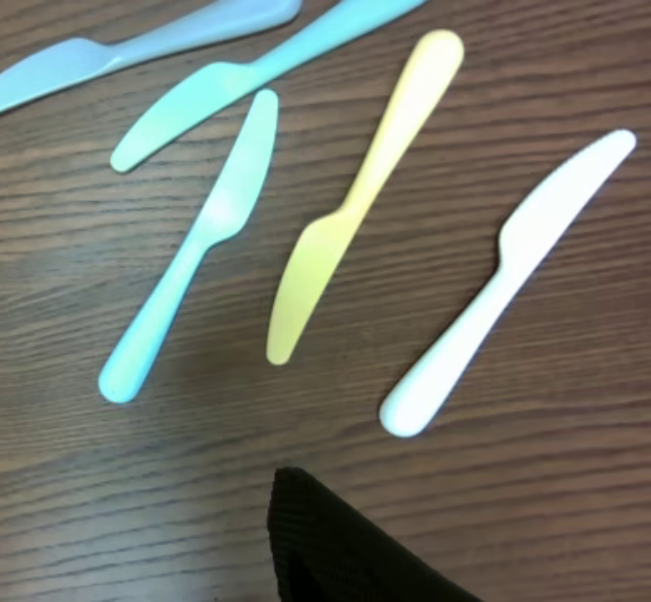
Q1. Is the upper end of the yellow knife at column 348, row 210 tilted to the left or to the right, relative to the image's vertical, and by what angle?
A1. 32 degrees right

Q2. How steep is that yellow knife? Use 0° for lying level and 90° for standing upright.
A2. 0 degrees

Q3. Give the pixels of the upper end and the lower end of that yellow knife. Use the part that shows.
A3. column 456, row 34 and column 259, row 355

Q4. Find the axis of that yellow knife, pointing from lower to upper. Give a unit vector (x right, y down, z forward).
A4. x=0.51, y=-0.86, z=0.04

